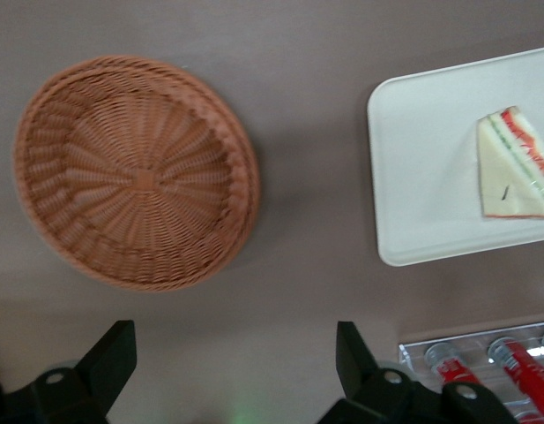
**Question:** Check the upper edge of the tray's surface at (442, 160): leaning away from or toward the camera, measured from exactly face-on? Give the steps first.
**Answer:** Normal (right, down, forward): [0.04, 0.36, -0.93]
Result: Toward.

